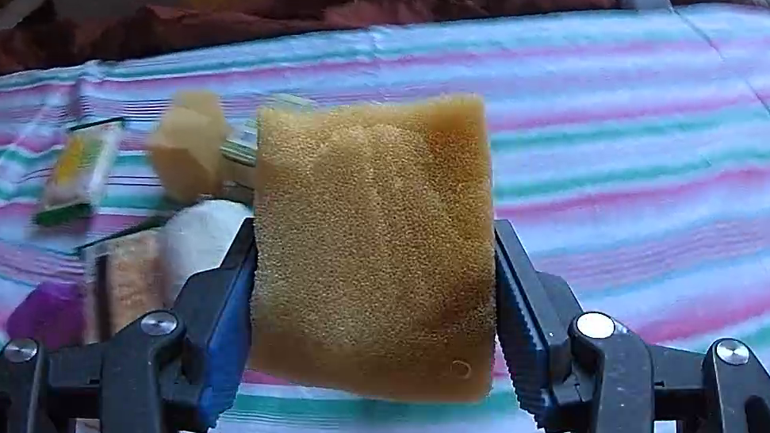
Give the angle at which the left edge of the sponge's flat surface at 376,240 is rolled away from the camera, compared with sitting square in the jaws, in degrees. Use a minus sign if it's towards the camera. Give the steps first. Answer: Normal (right, down, forward): [0.03, -0.23, -0.97]
Line between the fingertips: [1.00, 0.00, 0.03]
Result: -1
